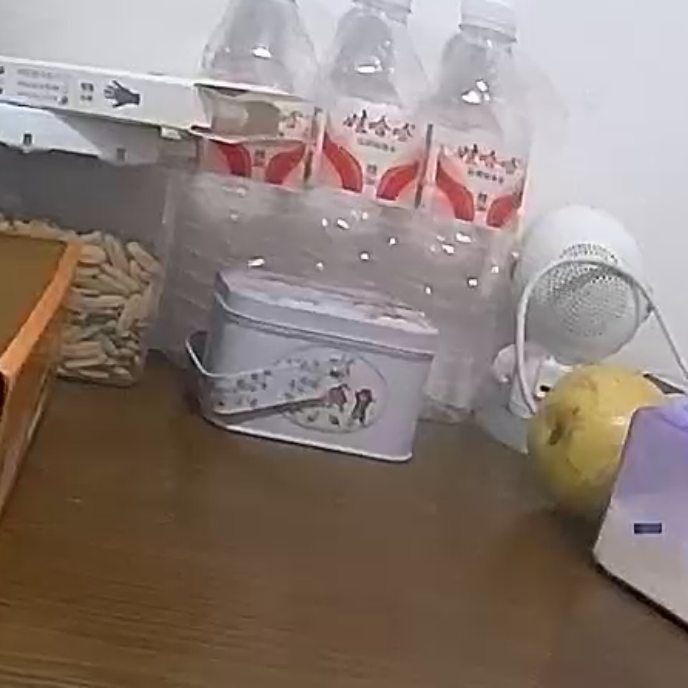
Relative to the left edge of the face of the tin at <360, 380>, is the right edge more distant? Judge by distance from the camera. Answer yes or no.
yes
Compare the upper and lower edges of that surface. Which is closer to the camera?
the upper edge
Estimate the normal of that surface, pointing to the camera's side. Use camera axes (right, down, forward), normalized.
(0.25, 0.20, -0.95)
